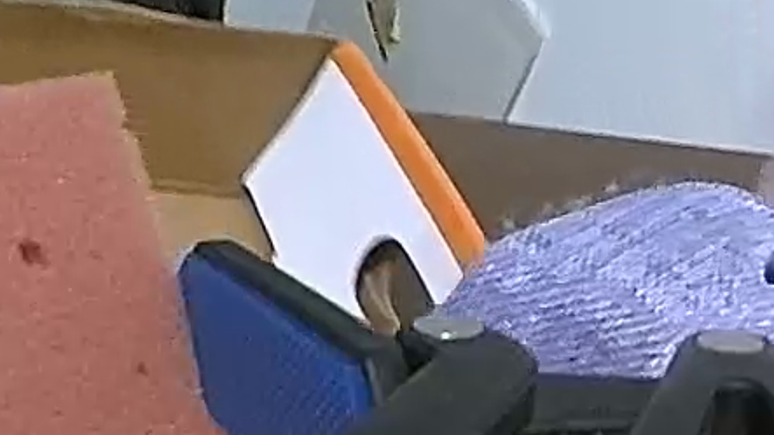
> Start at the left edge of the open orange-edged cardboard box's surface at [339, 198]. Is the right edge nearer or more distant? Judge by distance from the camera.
Nearer.
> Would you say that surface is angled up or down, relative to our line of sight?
Up.
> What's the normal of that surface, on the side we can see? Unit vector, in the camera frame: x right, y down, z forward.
x=-0.74, y=-0.23, z=-0.63
